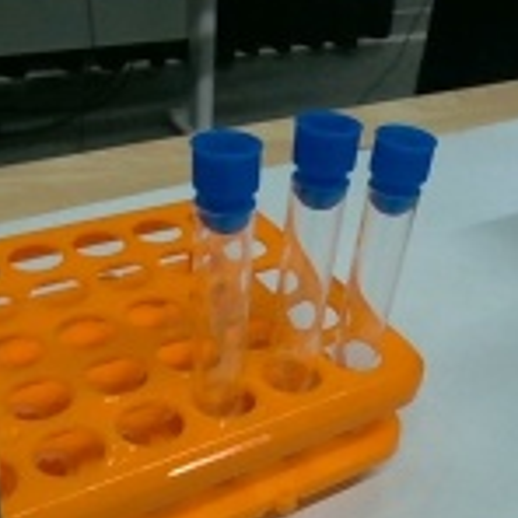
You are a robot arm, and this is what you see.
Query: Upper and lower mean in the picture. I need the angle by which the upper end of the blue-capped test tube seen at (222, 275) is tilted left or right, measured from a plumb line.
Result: 0 degrees
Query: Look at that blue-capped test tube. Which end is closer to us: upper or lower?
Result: upper
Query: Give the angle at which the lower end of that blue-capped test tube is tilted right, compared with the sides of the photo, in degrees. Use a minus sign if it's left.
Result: -3
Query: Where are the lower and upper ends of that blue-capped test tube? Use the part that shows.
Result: (216, 414) and (229, 130)
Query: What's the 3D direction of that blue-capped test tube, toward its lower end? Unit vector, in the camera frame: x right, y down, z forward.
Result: [-0.07, 0.83, 0.56]
